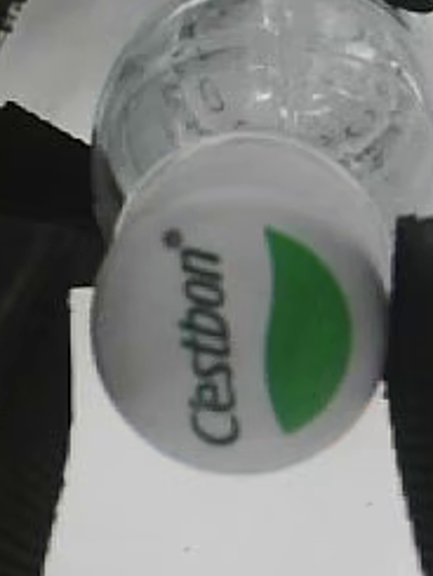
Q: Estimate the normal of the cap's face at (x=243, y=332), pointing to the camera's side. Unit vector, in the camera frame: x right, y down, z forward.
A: x=-0.12, y=0.33, z=-0.94
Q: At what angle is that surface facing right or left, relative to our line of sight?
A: Left by 6°
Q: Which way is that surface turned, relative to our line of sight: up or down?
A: Down
